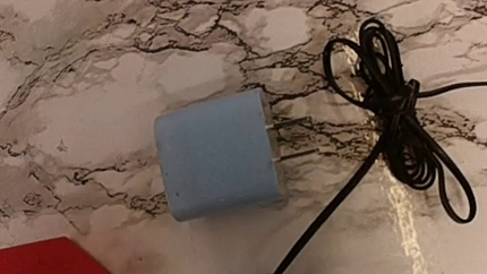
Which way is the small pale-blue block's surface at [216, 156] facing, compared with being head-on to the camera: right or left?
left
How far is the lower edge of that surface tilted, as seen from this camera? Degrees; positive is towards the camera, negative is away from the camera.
4
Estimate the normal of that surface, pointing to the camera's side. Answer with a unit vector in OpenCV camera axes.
(-0.23, -0.12, -0.97)
